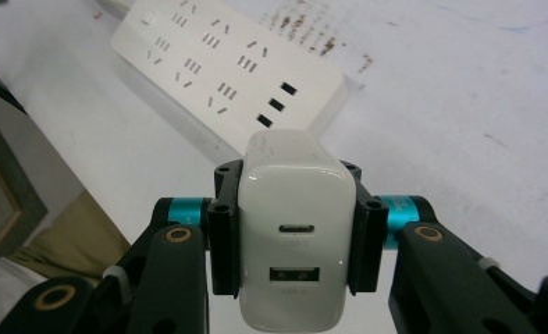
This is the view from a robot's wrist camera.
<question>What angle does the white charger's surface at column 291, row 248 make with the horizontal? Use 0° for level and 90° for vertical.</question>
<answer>32°.</answer>
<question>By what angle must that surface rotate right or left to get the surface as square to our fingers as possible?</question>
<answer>Turn it 2° right.</answer>
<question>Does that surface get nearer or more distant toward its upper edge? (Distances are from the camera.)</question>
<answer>Nearer.</answer>
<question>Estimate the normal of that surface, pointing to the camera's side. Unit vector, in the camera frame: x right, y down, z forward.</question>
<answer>x=0.04, y=0.26, z=-0.97</answer>
